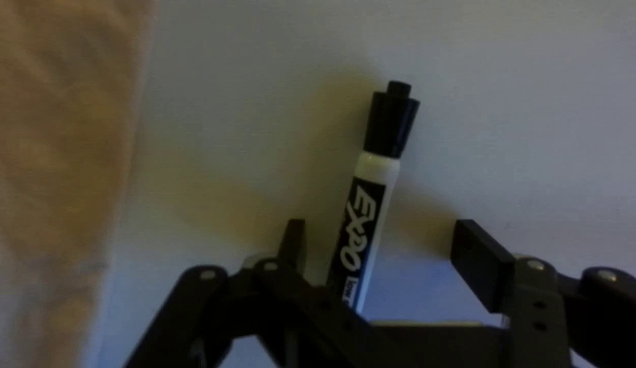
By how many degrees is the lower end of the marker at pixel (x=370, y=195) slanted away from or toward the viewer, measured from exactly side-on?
Away by 10°.
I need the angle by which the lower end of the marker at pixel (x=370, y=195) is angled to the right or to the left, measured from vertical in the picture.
Left by 15°.
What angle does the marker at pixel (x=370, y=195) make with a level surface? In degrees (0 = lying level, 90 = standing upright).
1°.
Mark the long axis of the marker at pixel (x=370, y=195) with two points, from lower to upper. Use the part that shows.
(x=341, y=307) and (x=400, y=81)
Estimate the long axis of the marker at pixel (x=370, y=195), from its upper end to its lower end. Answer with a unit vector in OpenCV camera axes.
(-0.23, 0.96, 0.16)
